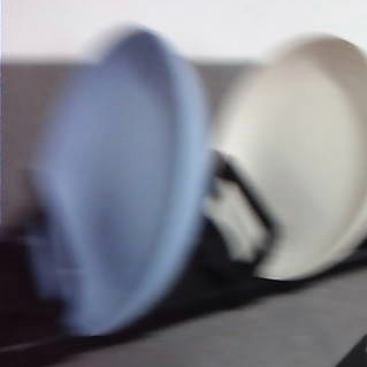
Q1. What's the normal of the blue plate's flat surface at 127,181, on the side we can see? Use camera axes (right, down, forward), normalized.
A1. [-0.83, -0.21, -0.52]

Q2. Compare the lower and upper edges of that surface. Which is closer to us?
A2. the lower edge

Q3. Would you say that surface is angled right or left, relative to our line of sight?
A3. left

